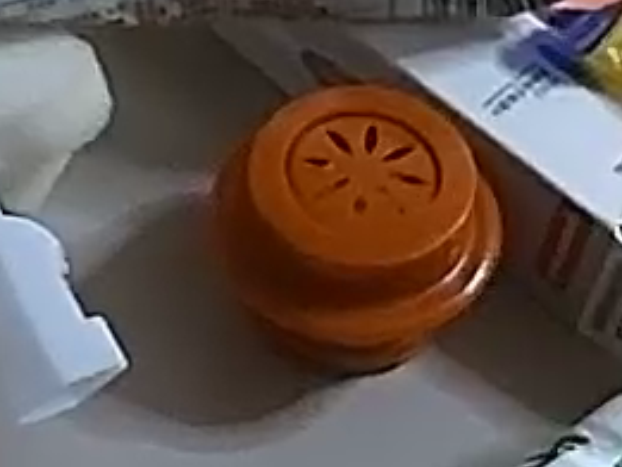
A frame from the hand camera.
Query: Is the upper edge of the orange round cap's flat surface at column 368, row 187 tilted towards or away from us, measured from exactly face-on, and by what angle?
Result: 35° away
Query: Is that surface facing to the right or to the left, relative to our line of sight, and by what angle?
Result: 8° right
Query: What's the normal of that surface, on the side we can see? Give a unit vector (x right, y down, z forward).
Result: (0.09, -0.54, -0.83)
